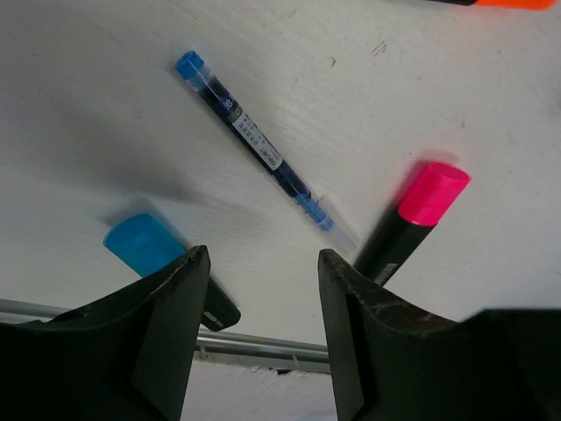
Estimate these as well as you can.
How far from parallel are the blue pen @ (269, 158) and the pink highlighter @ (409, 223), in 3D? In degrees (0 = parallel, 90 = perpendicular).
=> 51°
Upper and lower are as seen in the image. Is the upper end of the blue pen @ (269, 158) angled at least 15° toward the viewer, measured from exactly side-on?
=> yes
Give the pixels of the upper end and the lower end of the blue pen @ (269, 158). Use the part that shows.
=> (181, 58) and (350, 251)
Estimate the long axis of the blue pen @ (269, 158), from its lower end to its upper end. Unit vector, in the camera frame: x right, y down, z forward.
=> x=-0.53, y=-0.53, z=-0.66
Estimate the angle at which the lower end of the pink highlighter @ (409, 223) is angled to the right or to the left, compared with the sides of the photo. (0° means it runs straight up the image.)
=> 37° to the left
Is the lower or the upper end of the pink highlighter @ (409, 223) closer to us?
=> the upper end
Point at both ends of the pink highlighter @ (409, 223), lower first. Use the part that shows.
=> (367, 278) and (453, 164)
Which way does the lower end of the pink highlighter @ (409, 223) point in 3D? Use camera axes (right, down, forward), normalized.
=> x=-0.30, y=0.73, z=0.61
